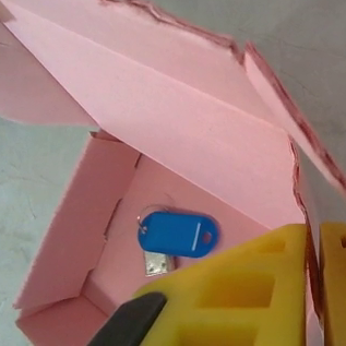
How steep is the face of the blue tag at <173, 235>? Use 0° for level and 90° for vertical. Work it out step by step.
Normal (right, down, forward): [-0.56, -0.12, -0.82]
Up: [-0.60, -0.05, -0.80]
Result: 5 degrees.
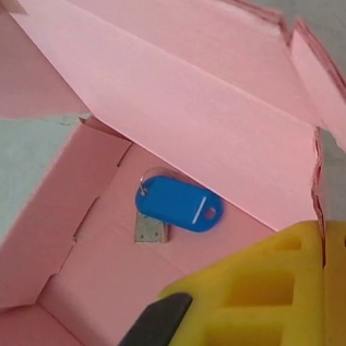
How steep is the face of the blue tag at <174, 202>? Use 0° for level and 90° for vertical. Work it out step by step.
Normal (right, down, forward): [-0.40, -0.20, -0.90]
Up: [-0.50, -0.11, -0.86]
Result: 8 degrees.
